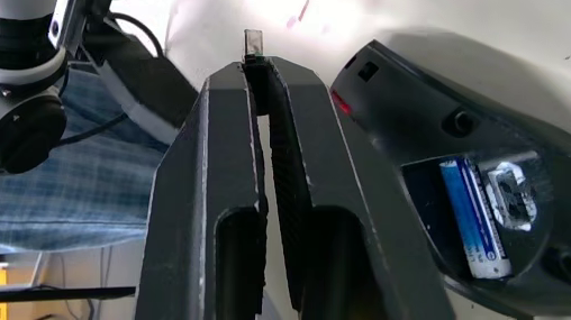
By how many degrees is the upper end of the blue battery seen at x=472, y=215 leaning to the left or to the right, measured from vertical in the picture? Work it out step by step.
Ends: upper x=454, y=158; lower x=494, y=278
Result: left by 18°

